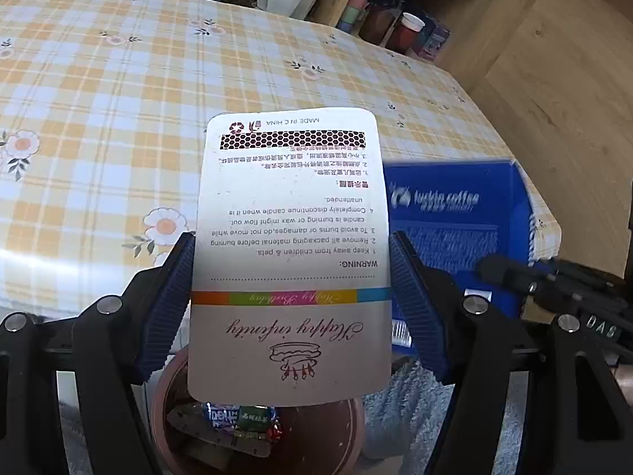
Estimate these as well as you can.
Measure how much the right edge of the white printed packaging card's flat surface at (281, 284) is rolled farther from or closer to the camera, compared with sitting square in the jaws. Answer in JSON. {"direction": "closer", "degrees": 3}
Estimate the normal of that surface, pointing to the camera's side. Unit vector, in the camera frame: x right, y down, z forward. [0.04, -0.23, -0.97]
